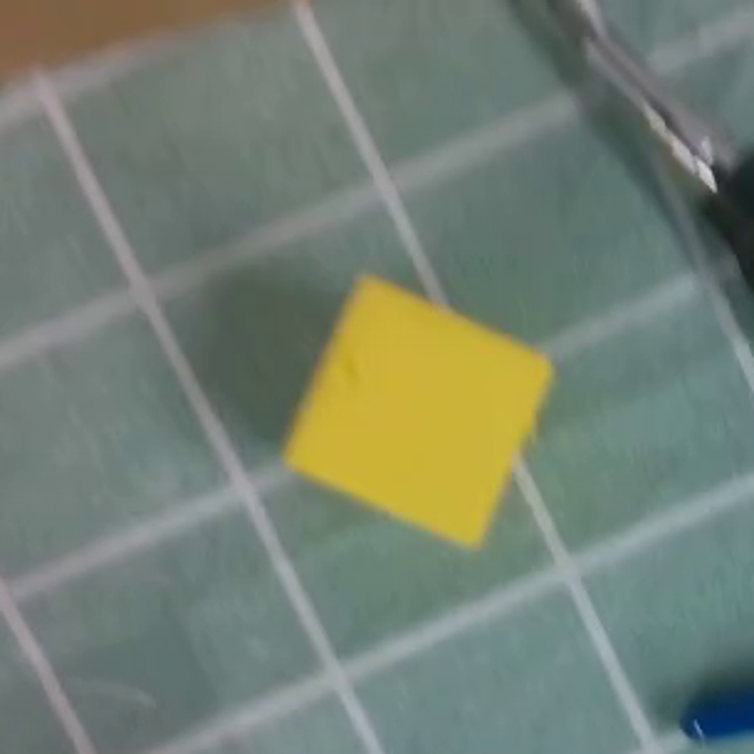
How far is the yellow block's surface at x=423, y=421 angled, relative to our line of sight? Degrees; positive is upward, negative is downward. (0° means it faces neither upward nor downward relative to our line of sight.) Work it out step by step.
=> Normal (right, down, forward): x=-0.06, y=-0.08, z=-0.99
Result: 3
